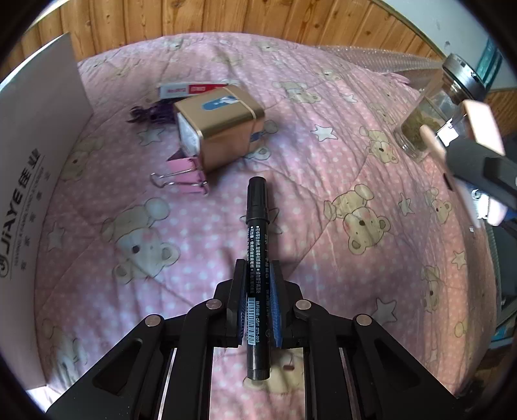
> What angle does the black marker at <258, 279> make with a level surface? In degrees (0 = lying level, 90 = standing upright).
1°
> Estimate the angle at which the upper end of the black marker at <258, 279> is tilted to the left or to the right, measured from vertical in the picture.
0°
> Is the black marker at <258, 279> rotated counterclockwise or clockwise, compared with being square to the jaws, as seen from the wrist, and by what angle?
0°
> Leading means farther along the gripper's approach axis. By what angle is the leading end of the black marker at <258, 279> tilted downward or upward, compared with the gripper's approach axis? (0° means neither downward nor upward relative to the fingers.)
50° up
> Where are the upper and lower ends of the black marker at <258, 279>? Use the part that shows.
<257, 176> and <258, 380>
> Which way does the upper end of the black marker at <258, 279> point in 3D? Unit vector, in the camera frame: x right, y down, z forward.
x=-0.01, y=-0.90, z=0.43
